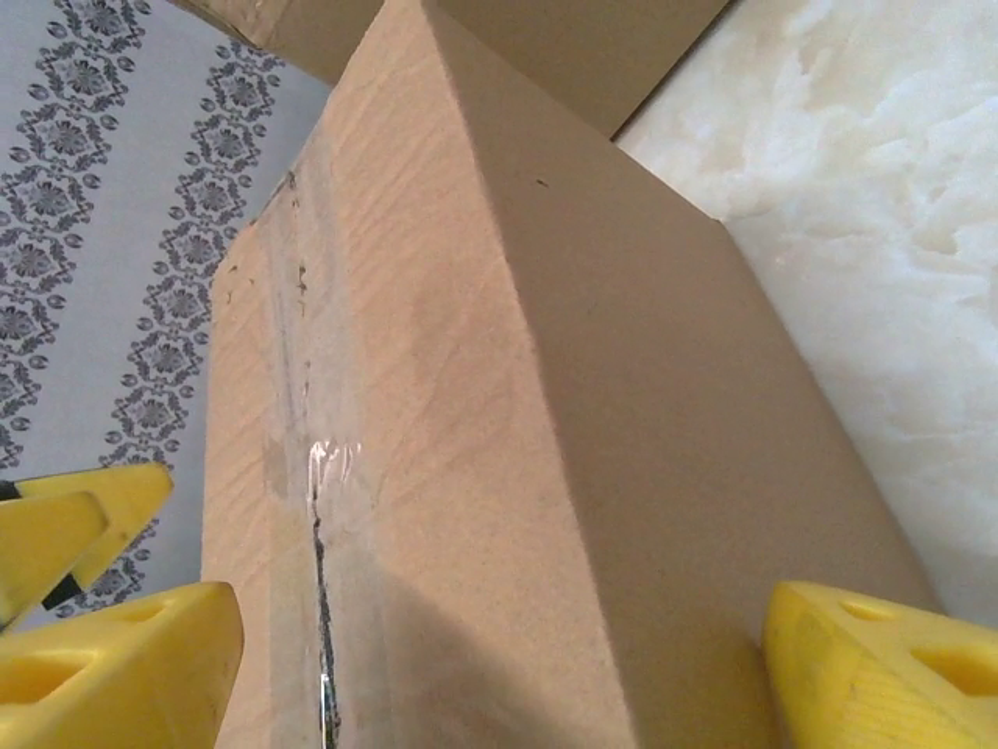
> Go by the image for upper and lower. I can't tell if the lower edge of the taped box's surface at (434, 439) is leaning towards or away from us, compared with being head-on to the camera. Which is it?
Towards.
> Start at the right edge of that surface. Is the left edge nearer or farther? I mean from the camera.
Farther.
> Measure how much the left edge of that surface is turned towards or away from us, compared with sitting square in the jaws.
46 deg away.
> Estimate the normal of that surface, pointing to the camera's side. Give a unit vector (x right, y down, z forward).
x=-0.72, y=-0.21, z=-0.66
